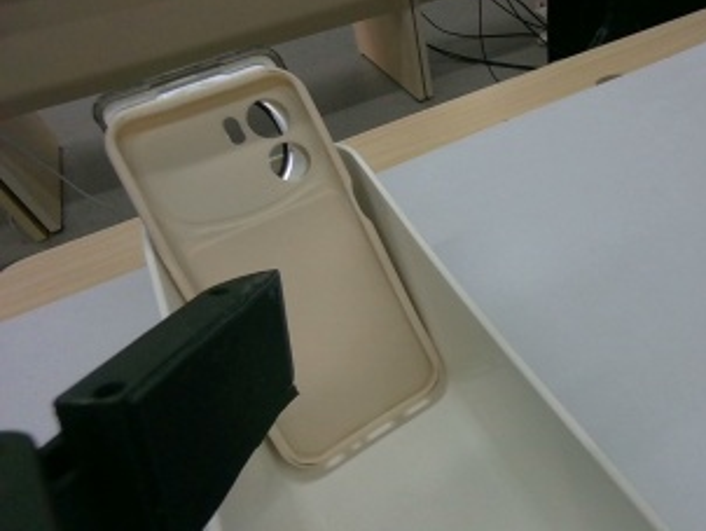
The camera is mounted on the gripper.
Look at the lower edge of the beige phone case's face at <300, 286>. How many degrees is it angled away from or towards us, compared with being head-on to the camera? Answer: away by 3°
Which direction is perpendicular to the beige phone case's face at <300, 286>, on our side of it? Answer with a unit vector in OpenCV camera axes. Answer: (0.10, 0.02, -0.99)
